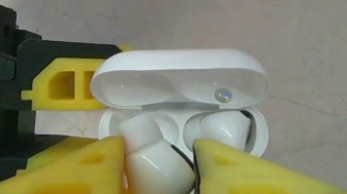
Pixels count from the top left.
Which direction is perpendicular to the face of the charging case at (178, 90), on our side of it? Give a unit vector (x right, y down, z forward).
[-0.04, 0.76, -0.65]
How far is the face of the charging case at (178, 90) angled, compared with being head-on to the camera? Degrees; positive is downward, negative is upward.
48
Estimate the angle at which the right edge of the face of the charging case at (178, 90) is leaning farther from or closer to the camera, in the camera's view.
Closer to the camera by 3°
